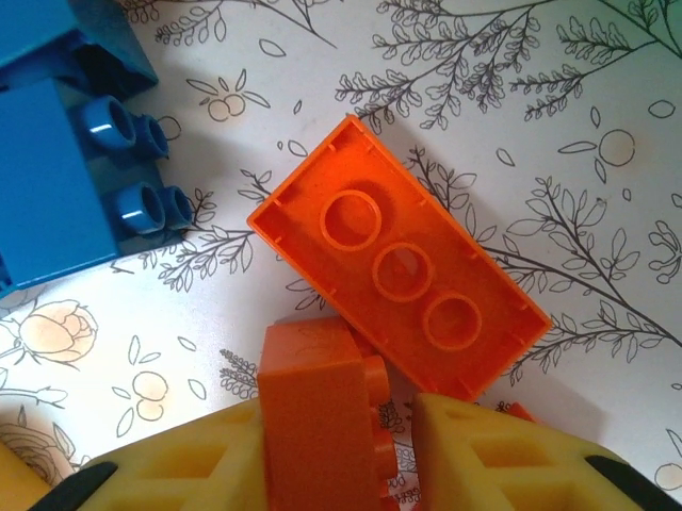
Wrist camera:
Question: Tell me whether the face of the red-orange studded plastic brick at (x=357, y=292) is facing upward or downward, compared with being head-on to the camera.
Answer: down

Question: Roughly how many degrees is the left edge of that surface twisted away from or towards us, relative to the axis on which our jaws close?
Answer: 1° towards

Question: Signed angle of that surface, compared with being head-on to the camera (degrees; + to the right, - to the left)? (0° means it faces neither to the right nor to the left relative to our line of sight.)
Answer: 3

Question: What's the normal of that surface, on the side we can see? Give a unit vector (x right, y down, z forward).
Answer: [0.01, 0.11, -0.99]

